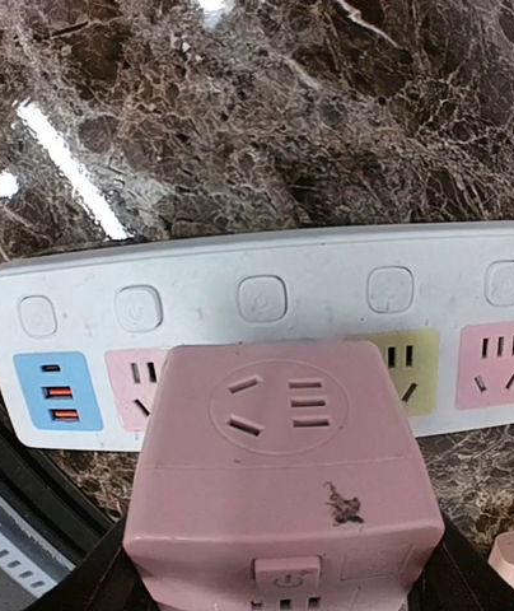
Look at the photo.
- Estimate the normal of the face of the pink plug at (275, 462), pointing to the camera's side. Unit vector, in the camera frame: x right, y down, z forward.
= (-0.03, -0.87, -0.50)
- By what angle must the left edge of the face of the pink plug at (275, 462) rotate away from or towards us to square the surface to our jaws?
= 0 degrees
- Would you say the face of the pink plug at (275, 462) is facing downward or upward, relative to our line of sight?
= upward
